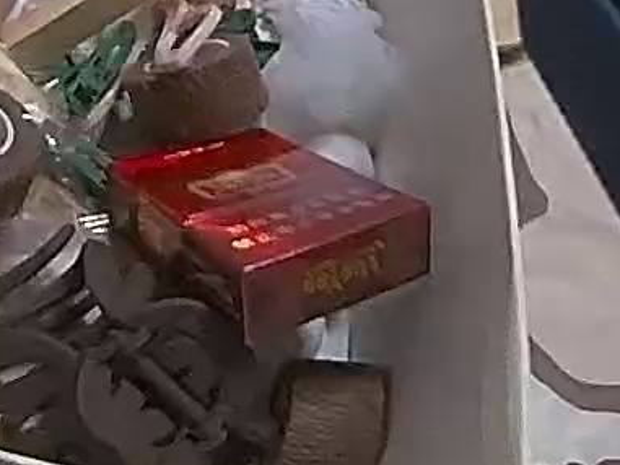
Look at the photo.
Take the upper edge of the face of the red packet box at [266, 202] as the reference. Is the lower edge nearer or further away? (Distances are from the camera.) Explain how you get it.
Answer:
Normal (right, down, forward): (-0.05, -0.89, -0.44)
Result: Nearer
